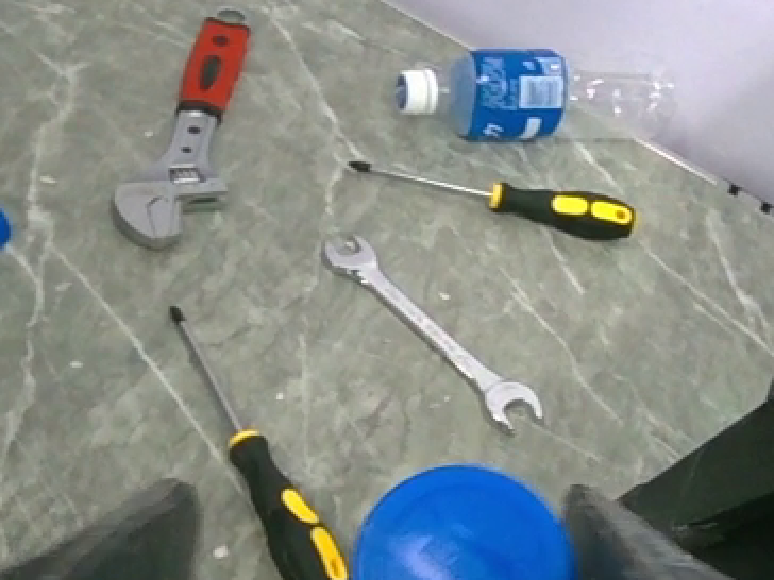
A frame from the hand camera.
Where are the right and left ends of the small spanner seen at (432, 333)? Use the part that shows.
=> (534, 426) and (330, 238)
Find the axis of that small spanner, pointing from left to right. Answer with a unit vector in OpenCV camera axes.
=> [0.69, 0.63, -0.35]
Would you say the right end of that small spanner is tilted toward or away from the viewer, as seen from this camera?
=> Toward.
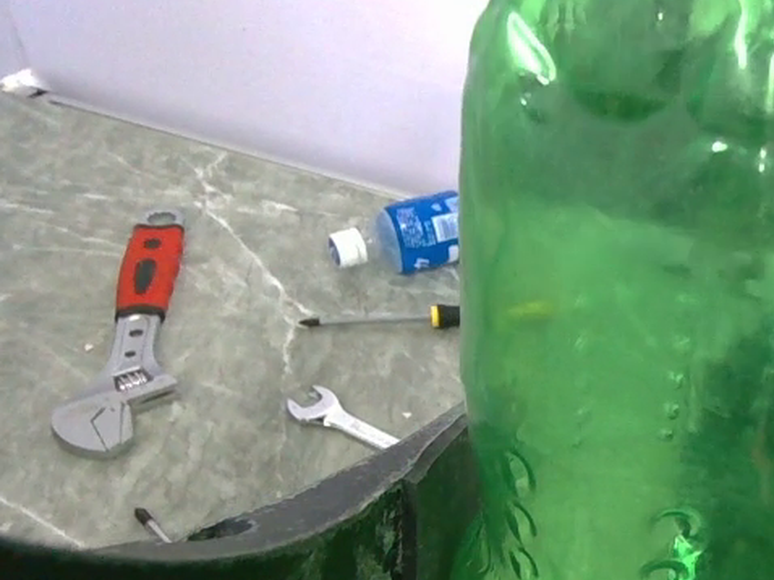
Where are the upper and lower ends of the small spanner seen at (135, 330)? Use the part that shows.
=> (168, 208) and (100, 458)
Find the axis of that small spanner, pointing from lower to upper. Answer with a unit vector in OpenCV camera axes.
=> [-0.03, -0.67, 0.74]
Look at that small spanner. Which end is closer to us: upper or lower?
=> The lower end.
